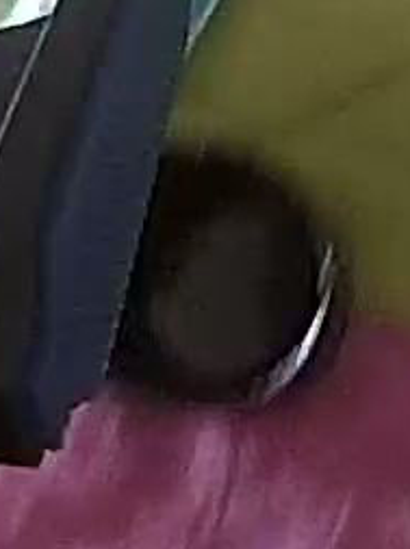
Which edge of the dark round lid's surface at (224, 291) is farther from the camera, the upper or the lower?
upper
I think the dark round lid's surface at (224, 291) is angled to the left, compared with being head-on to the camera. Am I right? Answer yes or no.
yes
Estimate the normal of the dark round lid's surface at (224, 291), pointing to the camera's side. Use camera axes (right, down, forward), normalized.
(-0.34, -0.16, -0.93)
